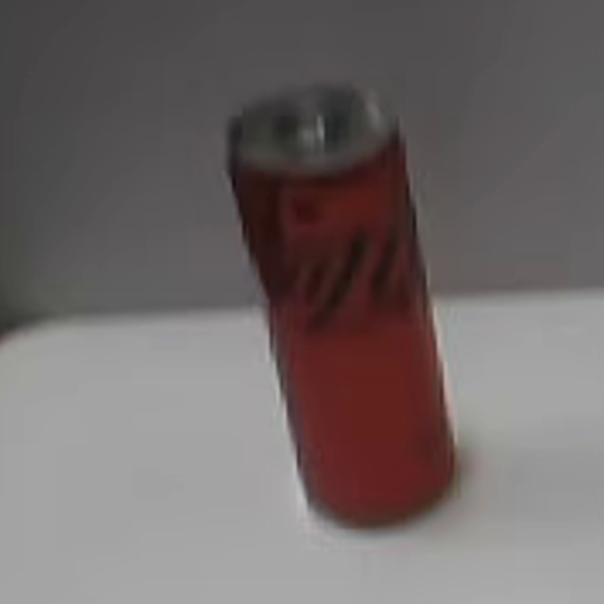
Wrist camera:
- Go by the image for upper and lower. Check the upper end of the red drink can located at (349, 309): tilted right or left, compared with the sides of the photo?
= left
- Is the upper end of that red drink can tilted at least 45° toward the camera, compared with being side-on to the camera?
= nope
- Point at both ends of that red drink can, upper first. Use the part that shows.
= (304, 89) and (390, 521)
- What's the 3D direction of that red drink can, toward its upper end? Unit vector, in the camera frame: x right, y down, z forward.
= [-0.17, -0.90, -0.40]
